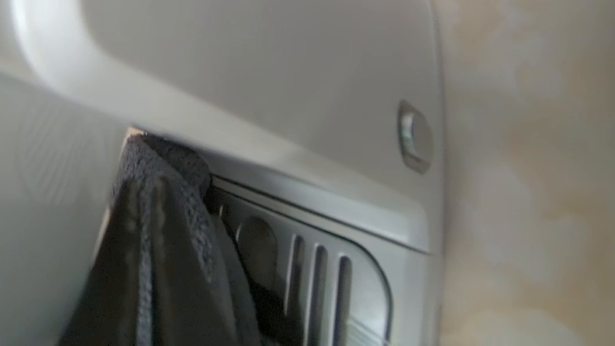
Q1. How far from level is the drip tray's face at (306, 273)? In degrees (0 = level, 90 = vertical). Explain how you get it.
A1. Normal (right, down, forward): [-0.34, -0.06, -0.94]
Up: [-0.37, -0.09, -0.93]
Result: 3°

